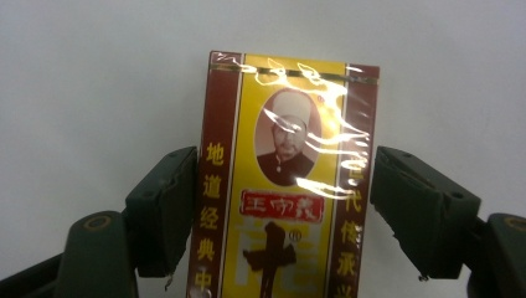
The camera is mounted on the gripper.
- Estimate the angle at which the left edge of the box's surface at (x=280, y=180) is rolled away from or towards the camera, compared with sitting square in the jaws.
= away from the camera by 2 degrees
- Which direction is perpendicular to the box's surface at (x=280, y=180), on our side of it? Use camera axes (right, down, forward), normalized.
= [-0.03, 0.01, -1.00]
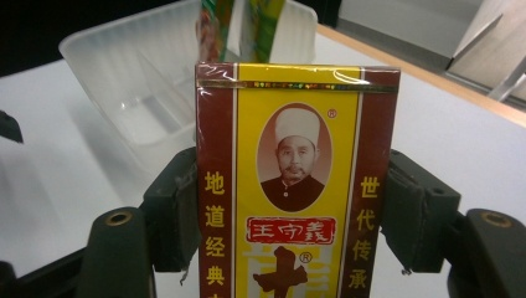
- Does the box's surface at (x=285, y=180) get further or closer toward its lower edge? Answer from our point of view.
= further
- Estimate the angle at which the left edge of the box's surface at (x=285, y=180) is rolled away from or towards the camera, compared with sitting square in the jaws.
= 0 degrees
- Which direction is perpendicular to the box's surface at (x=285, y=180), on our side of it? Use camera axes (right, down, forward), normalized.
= [0.00, 0.21, -0.98]
